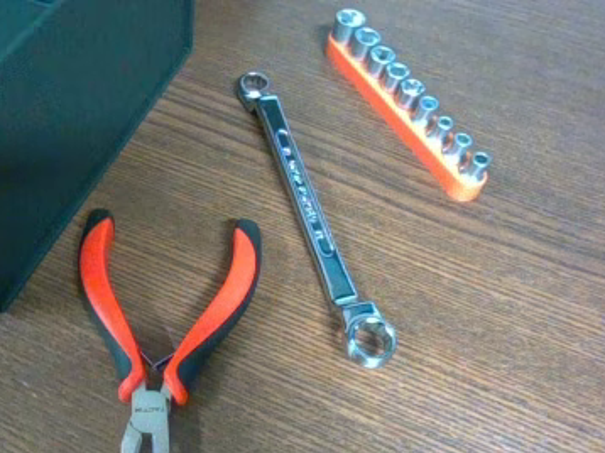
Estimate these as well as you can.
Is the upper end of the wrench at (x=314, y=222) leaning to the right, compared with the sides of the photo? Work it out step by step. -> Ends: upper (x=251, y=71); lower (x=375, y=368)
Result: no
